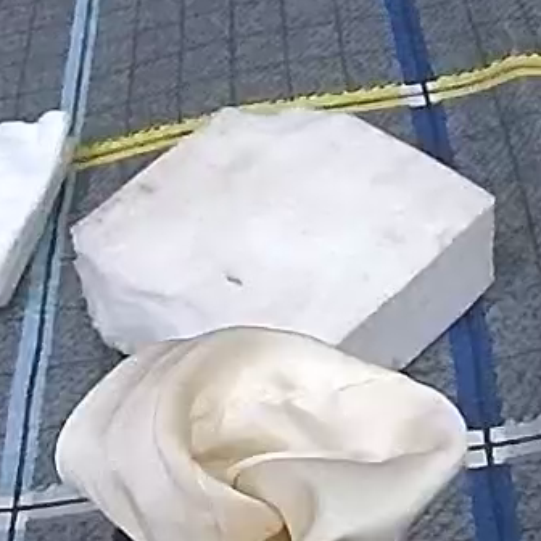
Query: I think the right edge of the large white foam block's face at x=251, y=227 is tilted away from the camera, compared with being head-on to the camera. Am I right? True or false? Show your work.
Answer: Normal (right, down, forward): x=-0.25, y=-0.67, z=-0.70
Result: False.
